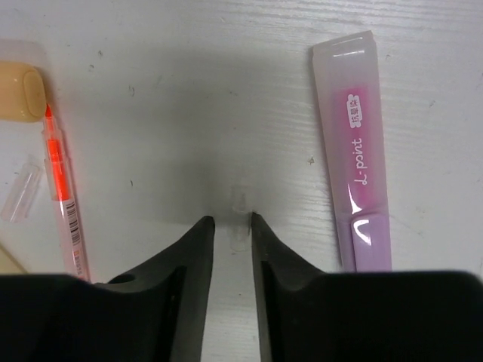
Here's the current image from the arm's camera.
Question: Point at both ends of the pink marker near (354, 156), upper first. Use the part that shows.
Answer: (339, 38) and (368, 271)

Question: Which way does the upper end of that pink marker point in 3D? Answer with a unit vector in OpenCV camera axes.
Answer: x=-0.23, y=-0.93, z=-0.29

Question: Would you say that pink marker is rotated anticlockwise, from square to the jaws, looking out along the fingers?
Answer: Yes.

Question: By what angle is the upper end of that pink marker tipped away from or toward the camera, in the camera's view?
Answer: Toward the camera by 19 degrees.

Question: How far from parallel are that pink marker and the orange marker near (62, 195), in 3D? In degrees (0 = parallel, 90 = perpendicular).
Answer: 22 degrees.

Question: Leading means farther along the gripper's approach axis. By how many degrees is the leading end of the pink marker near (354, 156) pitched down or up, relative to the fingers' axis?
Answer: Up by 58 degrees.

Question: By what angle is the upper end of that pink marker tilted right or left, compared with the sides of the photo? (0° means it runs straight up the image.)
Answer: Left by 7 degrees.

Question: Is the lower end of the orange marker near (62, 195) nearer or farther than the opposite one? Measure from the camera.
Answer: Farther.

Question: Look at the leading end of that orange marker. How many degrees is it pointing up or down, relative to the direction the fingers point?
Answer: Up by 67 degrees.

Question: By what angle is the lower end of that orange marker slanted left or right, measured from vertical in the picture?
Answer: Right by 11 degrees.

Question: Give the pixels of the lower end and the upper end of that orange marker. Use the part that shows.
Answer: (79, 283) and (46, 105)

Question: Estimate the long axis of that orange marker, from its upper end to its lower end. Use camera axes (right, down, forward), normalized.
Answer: x=-0.11, y=0.89, z=0.45

